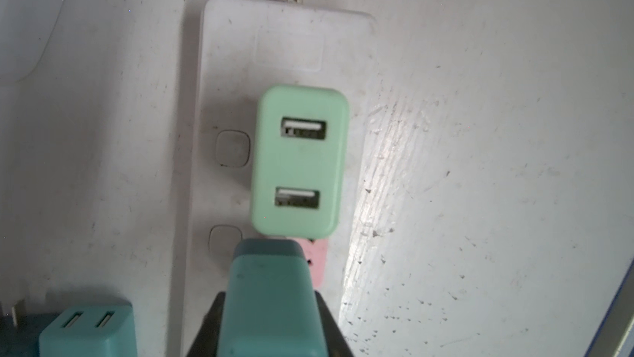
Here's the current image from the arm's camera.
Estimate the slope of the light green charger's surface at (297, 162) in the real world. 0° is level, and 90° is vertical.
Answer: 2°
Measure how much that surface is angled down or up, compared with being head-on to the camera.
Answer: 7° down
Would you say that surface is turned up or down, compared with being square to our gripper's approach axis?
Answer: up
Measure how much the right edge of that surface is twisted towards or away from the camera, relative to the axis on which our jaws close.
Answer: 1° away
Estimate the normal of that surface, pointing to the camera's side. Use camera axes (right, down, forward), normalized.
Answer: x=0.21, y=0.18, z=-0.96
